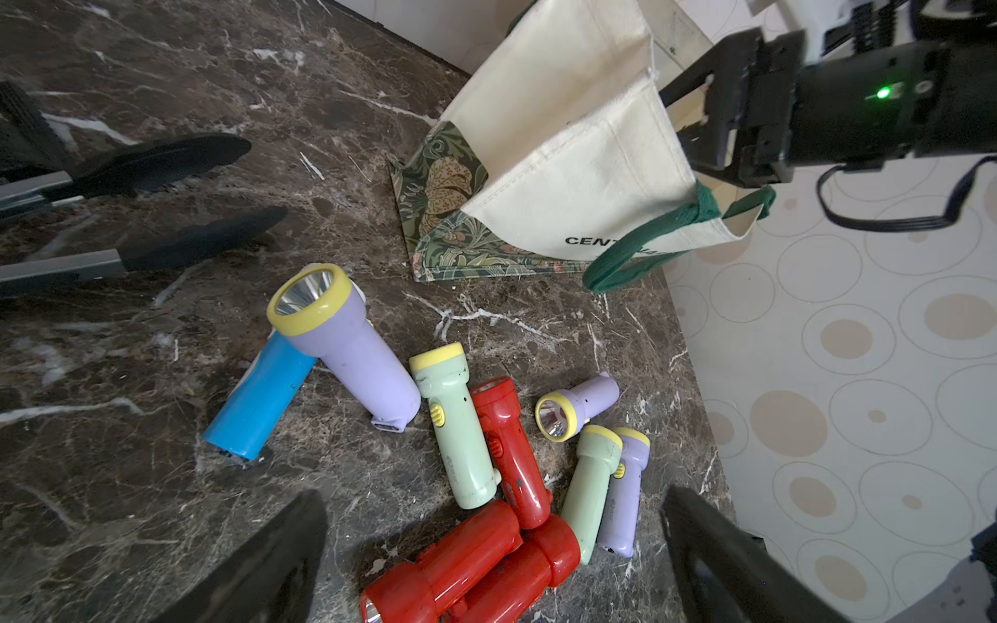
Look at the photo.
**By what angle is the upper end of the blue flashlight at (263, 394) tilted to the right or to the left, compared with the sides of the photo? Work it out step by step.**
Ends: upper (296, 342); lower (227, 452)
Result: 32 degrees right

